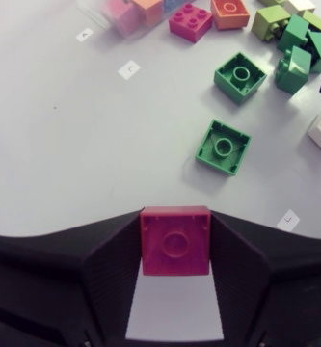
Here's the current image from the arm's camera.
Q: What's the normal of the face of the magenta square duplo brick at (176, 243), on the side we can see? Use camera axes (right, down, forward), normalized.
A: [-0.08, 0.04, -1.00]
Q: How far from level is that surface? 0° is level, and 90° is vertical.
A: 8°
